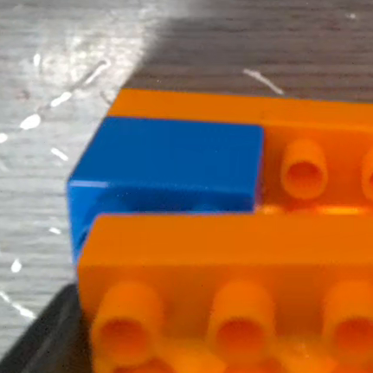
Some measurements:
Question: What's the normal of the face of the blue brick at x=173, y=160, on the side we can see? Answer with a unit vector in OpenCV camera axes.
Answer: x=-0.08, y=-0.71, z=-0.70

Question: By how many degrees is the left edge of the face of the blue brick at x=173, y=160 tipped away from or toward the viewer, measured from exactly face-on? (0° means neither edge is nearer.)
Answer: away from the viewer by 7 degrees

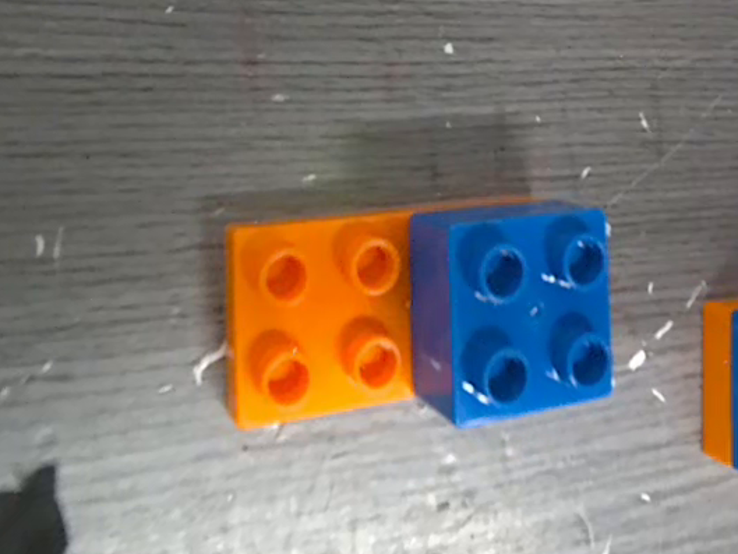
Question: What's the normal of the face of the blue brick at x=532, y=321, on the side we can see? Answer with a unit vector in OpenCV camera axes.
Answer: x=0.32, y=0.12, z=-0.94

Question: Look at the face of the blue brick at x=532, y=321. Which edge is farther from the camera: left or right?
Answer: the right edge

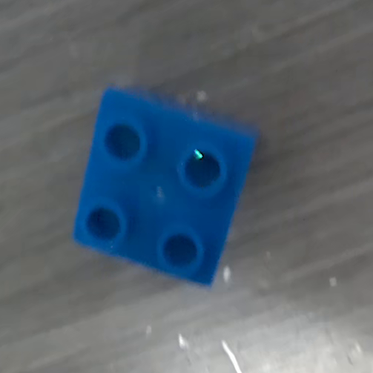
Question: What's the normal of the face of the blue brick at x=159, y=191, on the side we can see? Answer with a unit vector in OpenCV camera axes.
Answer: x=-0.12, y=0.24, z=-0.96

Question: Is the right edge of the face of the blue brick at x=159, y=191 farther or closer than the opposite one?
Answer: closer

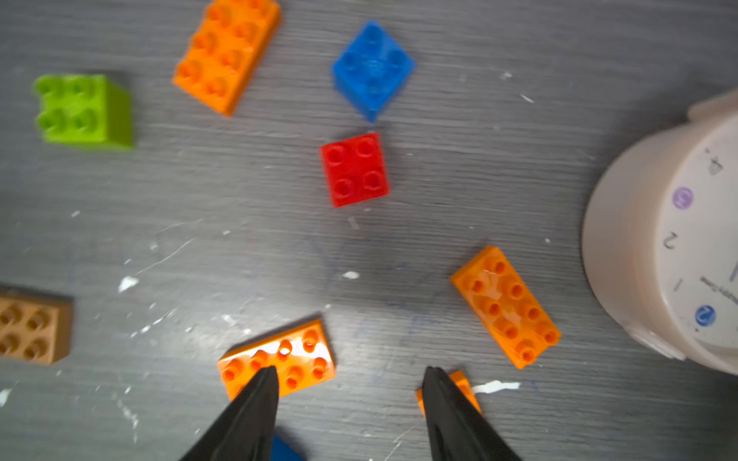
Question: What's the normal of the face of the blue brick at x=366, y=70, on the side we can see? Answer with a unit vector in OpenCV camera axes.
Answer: x=0.05, y=0.07, z=-1.00

